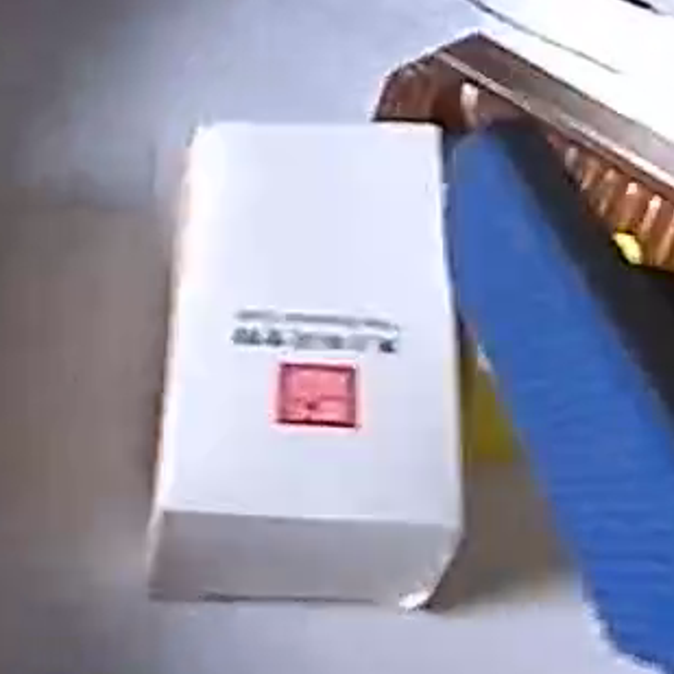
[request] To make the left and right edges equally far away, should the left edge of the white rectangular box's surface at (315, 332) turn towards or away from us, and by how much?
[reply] Turn it away from us by 11 deg
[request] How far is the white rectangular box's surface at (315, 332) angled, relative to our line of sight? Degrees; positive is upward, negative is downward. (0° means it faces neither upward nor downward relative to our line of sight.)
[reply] 37
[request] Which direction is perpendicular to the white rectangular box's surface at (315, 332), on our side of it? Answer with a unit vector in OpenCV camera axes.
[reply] [0.17, -0.60, -0.78]
